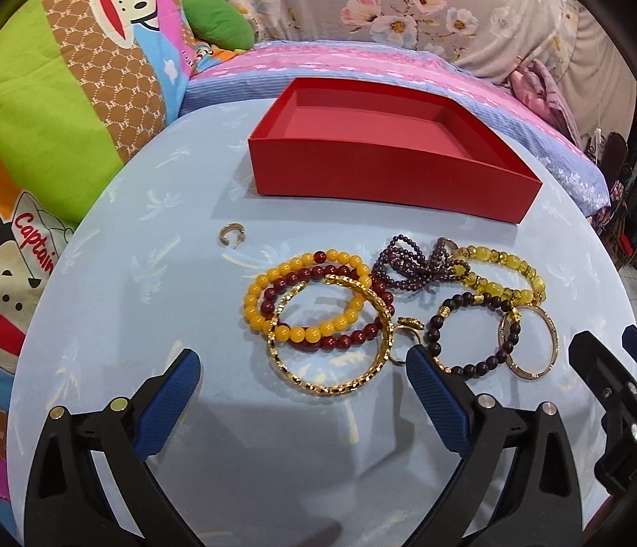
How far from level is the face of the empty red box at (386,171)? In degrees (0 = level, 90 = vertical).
90°
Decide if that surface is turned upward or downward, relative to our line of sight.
down
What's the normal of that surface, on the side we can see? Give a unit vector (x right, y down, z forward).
x=-0.05, y=0.81, z=-0.59
